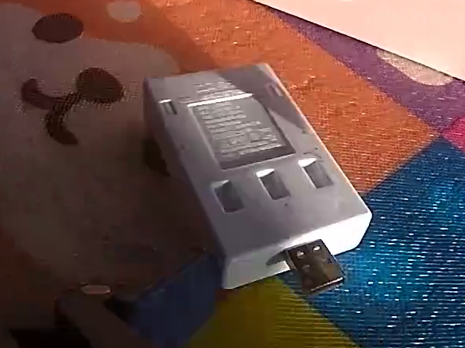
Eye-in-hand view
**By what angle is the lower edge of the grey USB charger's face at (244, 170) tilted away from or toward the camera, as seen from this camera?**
44 degrees toward

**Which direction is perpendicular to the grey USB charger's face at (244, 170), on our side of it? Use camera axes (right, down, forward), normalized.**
[0.03, -0.69, -0.73]

